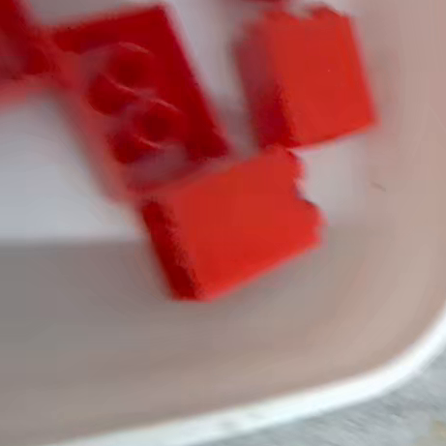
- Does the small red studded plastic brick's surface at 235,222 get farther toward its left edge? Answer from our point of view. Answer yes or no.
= no
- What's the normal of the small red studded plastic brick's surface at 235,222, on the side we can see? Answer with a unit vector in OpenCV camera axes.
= x=0.27, y=-0.06, z=-0.96
